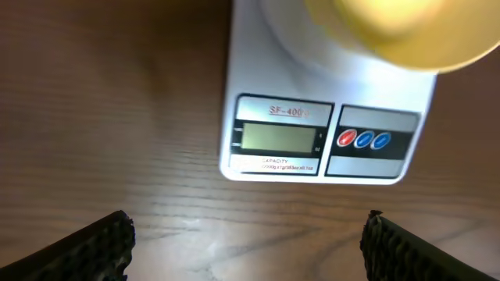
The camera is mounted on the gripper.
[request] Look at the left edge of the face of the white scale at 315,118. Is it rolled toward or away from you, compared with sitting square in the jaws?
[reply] Toward
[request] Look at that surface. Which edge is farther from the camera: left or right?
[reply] Right
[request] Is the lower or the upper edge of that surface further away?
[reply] Lower
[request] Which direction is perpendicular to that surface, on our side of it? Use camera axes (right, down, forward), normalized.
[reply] (0.18, 0.32, -0.93)
